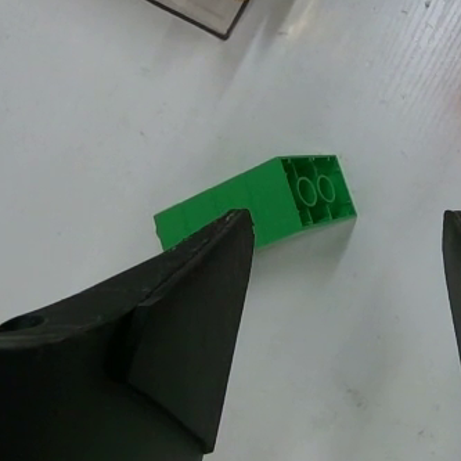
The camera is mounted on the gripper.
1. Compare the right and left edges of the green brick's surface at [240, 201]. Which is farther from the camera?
Left
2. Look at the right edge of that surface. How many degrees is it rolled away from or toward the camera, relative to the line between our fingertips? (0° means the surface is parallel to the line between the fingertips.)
26 deg toward
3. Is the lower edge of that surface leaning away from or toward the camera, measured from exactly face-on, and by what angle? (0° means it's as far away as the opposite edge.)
8 deg away
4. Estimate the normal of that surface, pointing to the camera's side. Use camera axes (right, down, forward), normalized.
(-0.64, 0.15, -0.75)
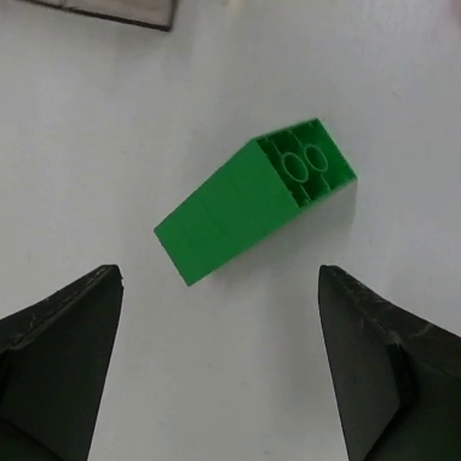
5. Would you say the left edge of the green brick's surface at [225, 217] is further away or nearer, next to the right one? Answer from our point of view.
Further away
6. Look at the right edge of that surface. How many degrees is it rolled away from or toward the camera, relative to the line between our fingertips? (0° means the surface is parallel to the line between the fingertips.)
37 deg toward
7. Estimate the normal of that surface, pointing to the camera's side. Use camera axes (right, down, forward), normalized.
(-0.61, 0.35, -0.71)
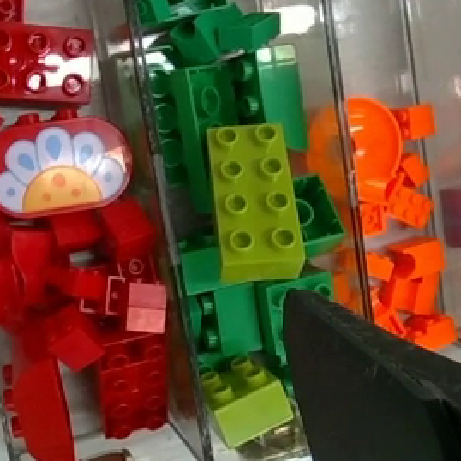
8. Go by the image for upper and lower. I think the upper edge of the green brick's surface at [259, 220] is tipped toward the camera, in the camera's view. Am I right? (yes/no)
No
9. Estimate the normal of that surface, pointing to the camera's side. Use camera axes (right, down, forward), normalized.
(0.07, -0.44, -0.90)
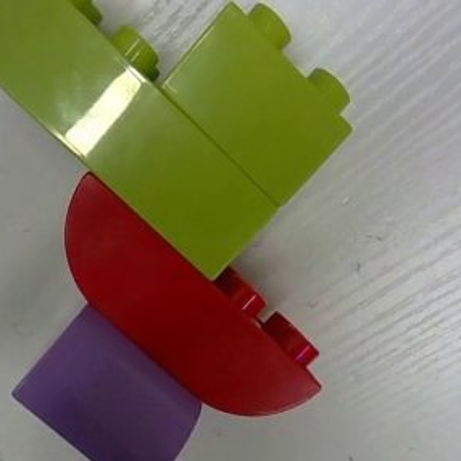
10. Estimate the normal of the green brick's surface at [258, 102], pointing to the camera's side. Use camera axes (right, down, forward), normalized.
(0.11, 0.03, -0.99)
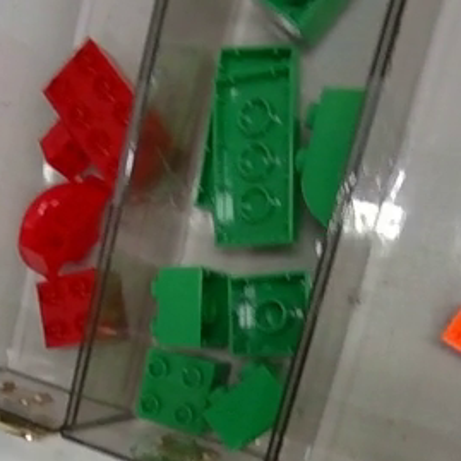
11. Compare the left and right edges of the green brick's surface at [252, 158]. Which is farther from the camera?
Left
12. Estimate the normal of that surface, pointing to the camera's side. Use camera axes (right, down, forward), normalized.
(-0.43, -0.08, -0.90)
